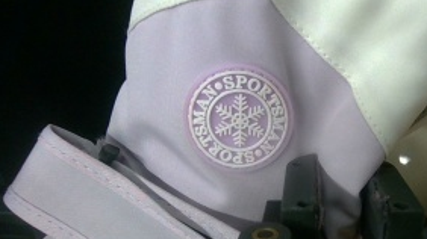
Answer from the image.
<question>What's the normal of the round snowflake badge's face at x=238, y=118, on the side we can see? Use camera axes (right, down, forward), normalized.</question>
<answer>x=-0.22, y=0.14, z=-0.97</answer>
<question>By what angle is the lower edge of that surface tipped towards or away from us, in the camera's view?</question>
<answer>away from us by 8°</answer>
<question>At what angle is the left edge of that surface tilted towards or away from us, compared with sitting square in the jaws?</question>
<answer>towards us by 2°</answer>
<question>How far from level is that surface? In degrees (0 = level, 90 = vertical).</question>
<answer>46°</answer>
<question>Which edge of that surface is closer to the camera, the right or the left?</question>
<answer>the right edge</answer>
